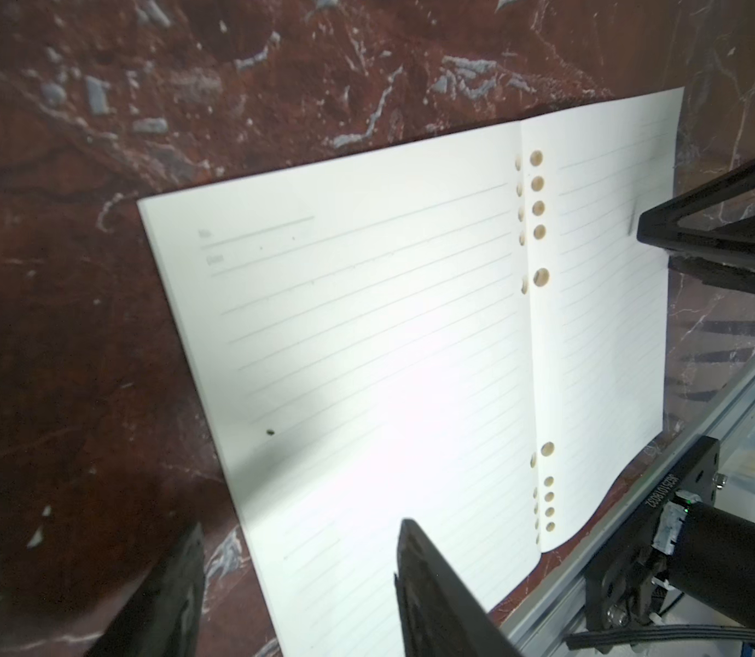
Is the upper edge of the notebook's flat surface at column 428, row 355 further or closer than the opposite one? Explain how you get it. Normal (right, down, forward): [0.64, 0.15, -0.75]
Result: closer
